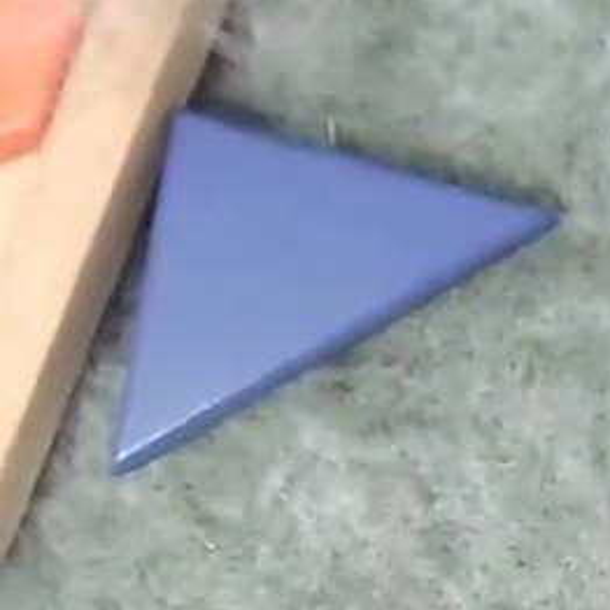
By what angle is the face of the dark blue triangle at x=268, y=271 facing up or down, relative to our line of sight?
0 deg.
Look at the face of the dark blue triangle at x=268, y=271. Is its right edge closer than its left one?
Yes.
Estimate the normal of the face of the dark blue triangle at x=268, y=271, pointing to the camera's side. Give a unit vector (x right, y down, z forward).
x=-0.33, y=0.02, z=-0.94
